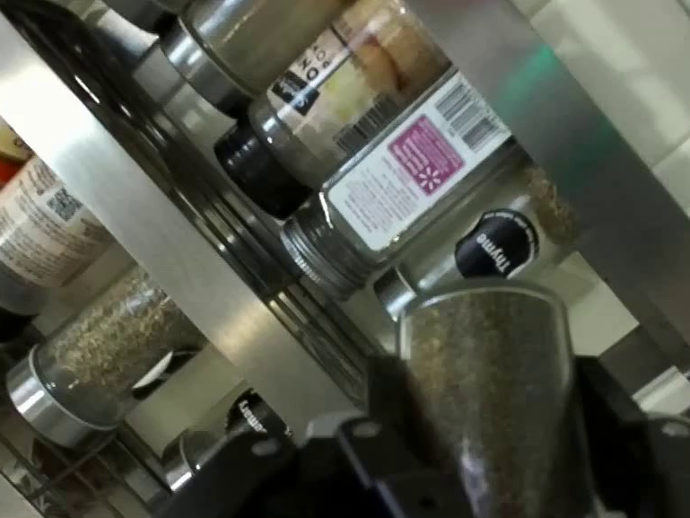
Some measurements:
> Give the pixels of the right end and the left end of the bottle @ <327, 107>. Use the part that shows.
<417, 18> and <243, 191>
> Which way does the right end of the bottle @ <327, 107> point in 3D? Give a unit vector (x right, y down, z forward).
x=0.73, y=-0.65, z=-0.23
